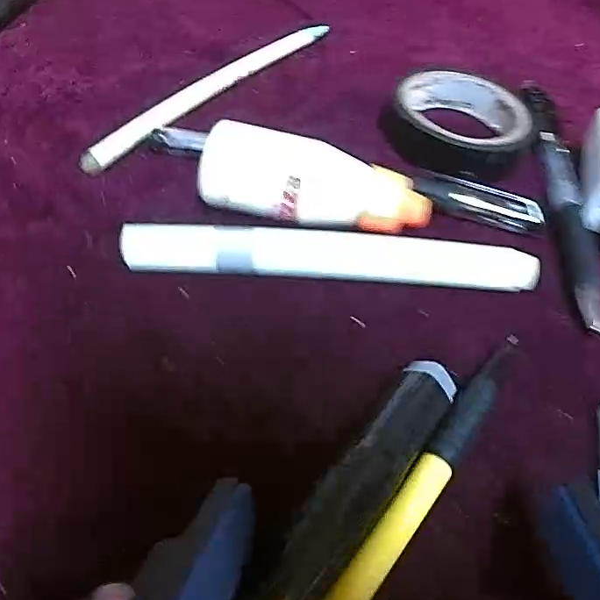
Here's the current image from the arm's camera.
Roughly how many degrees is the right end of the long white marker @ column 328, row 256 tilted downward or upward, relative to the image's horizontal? 4° downward
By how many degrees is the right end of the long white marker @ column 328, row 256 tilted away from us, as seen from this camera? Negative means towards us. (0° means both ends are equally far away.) 4
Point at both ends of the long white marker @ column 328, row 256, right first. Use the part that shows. column 539, row 274 and column 118, row 247
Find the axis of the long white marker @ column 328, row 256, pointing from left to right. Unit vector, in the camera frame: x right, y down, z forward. (1.00, 0.05, 0.01)
